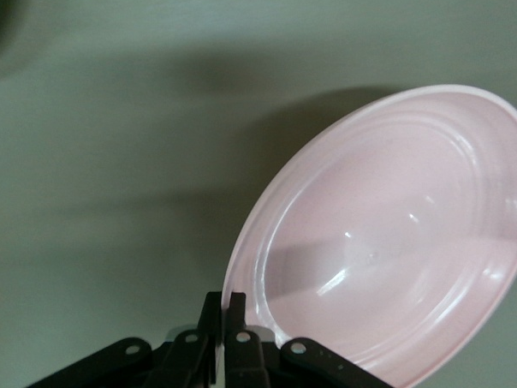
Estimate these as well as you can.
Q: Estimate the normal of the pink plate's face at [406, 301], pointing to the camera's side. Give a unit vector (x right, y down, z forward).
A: (0.11, 0.36, -0.92)
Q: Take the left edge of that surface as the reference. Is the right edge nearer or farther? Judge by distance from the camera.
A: farther
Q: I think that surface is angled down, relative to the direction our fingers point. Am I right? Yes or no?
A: yes
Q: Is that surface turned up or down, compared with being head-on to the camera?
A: down
